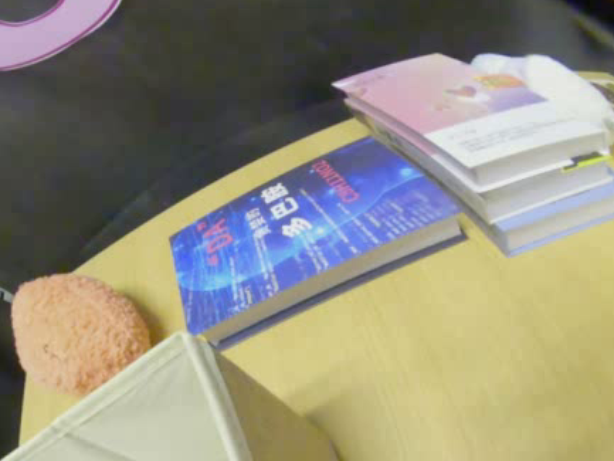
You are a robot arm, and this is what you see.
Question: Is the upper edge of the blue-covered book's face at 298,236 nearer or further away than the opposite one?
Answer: further away

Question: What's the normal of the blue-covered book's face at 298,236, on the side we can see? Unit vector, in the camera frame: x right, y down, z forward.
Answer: x=-0.42, y=-0.66, z=-0.63

